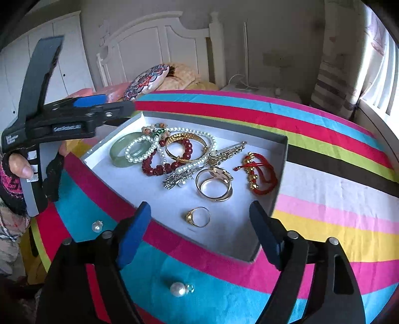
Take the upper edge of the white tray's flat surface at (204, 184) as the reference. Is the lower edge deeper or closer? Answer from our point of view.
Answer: closer
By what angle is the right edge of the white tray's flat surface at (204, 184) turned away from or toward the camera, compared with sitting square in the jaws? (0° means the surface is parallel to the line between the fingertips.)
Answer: toward the camera by 8 deg
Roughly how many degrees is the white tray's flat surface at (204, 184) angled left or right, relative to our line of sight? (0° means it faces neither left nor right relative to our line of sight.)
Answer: left by 8 deg
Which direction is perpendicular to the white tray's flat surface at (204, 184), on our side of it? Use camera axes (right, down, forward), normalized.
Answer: (-0.14, -0.69, -0.71)
